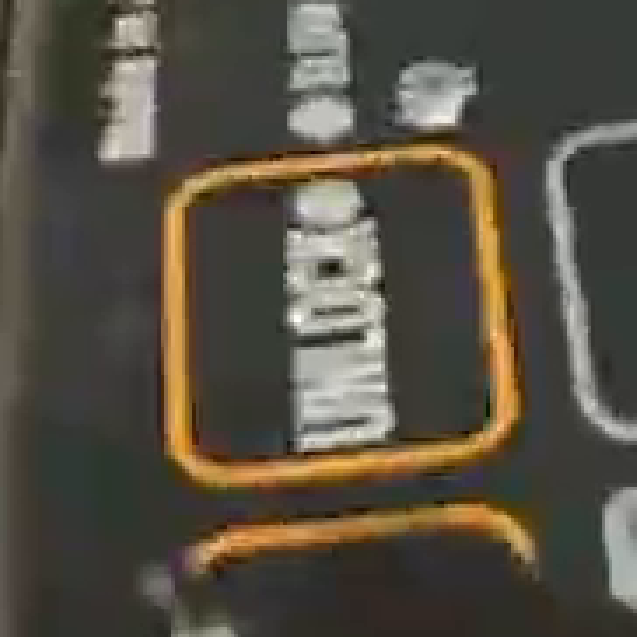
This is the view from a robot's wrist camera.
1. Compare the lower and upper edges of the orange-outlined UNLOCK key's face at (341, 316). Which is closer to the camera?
the lower edge
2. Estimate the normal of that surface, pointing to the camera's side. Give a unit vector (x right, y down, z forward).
x=-0.10, y=-0.67, z=-0.74
